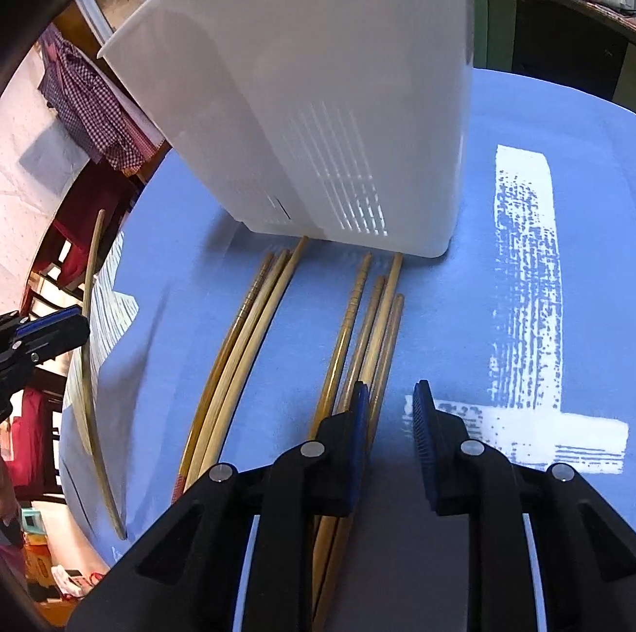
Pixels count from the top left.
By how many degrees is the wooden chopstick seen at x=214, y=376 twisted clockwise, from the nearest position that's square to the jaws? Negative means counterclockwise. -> 24
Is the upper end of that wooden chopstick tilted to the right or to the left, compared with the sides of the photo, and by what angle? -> 22 degrees right
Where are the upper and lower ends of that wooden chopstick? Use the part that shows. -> x=274, y=253 and x=175, y=504
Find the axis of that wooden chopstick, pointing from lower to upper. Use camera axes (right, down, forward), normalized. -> [0.41, -0.89, 0.20]
